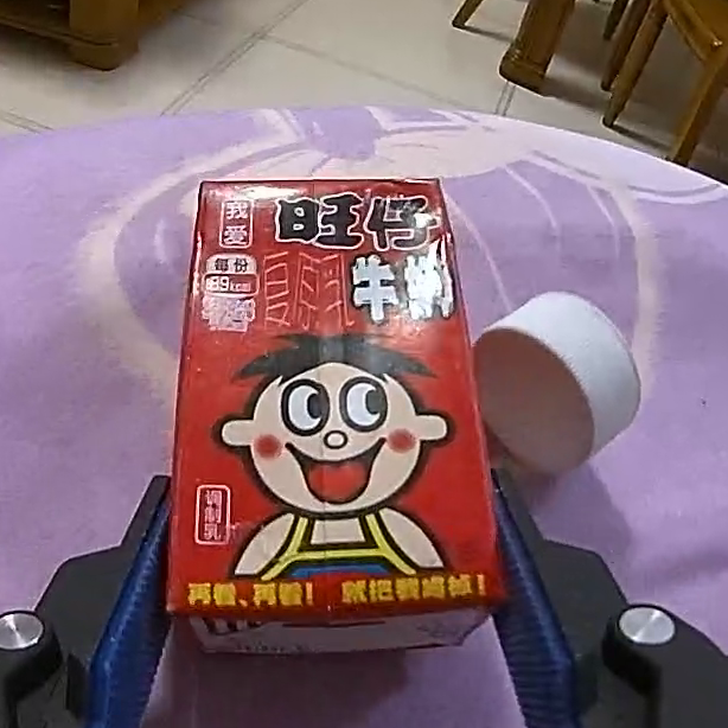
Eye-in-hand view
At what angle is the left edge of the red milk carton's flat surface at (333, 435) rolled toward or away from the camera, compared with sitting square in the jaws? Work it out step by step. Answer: Normal (right, down, forward): (0.06, -0.53, -0.84)
Line between the fingertips: (1.00, 0.00, 0.05)
Result: 0 deg
